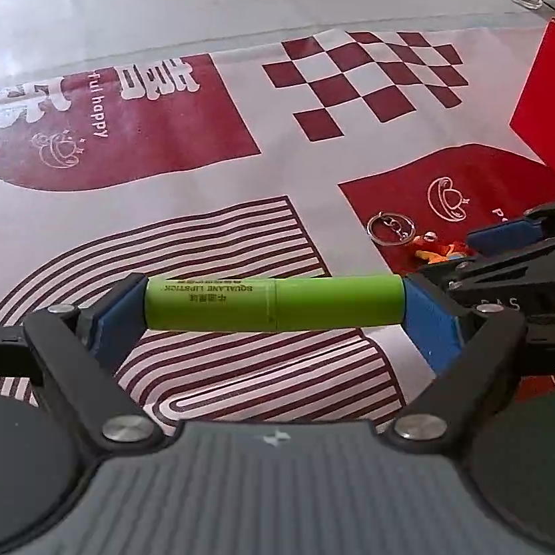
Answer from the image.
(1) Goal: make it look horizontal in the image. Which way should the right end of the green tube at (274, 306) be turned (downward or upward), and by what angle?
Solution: Turn it 1° down.
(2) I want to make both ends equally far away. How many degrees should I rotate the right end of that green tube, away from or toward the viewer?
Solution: Turn it 1° toward the viewer.
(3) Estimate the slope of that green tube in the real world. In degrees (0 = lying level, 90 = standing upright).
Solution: 6°.
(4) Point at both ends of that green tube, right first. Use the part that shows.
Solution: (404, 301) and (144, 304)
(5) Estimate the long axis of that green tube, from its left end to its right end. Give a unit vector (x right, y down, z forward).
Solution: [1.00, -0.01, 0.02]
